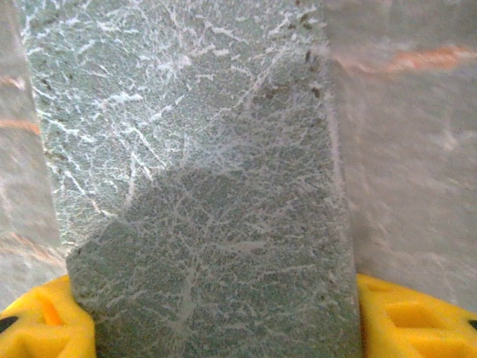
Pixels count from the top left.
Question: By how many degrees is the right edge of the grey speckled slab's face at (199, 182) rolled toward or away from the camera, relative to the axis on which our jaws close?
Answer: Toward by 2 degrees.

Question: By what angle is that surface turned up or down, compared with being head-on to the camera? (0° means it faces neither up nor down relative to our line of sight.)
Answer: Down by 7 degrees.

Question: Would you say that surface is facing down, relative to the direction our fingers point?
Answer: No.

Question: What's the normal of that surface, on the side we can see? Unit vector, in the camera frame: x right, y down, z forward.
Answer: x=-0.05, y=0.12, z=-0.99

